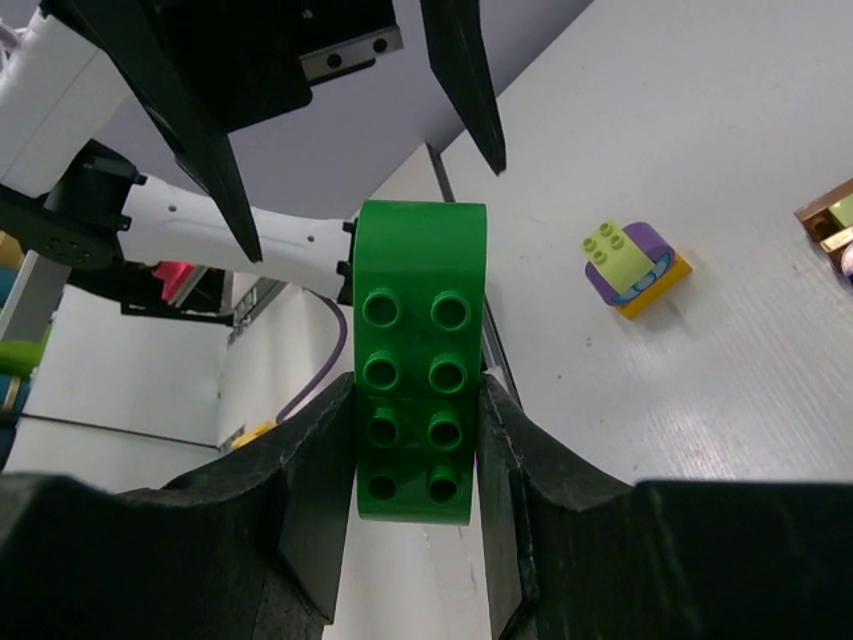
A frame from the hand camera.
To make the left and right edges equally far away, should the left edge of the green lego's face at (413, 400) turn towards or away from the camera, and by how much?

turn it 4° towards the camera

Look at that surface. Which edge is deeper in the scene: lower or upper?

lower

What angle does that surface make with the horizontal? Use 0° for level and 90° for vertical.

56°

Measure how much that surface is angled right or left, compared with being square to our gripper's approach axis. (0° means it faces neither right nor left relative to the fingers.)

1° left

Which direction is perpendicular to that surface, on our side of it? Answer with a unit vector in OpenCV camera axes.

(-0.04, 0.19, -0.98)

